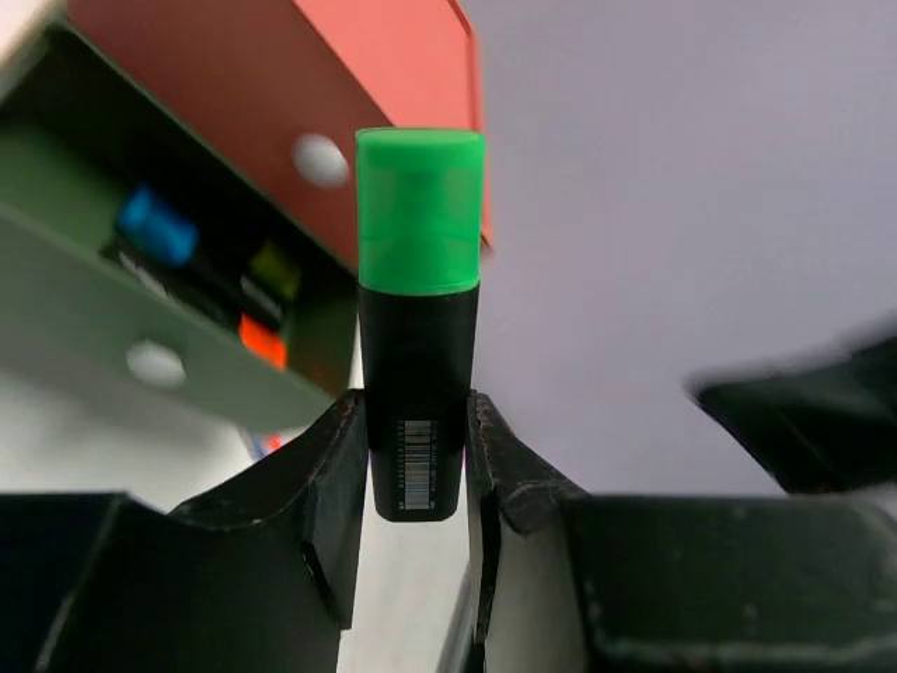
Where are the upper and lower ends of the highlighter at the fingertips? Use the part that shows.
(417, 128) and (417, 521)

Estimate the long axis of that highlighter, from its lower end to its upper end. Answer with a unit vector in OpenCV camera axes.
(0.03, -0.88, -0.48)

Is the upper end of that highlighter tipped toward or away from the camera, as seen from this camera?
toward

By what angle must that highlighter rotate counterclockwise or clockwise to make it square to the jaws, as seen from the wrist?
turn it counterclockwise by 1 degree

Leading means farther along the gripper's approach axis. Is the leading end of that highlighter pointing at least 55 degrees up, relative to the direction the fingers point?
yes

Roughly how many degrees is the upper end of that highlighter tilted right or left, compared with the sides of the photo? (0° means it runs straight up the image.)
0 degrees

